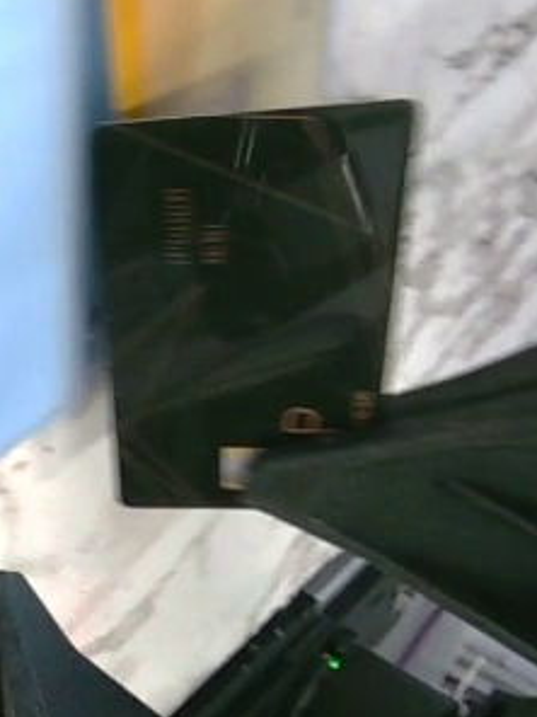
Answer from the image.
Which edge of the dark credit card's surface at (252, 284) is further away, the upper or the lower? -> lower
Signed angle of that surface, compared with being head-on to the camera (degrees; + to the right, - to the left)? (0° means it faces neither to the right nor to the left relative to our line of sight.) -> 0
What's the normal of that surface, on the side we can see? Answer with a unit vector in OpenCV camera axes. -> (0.01, 0.51, -0.86)
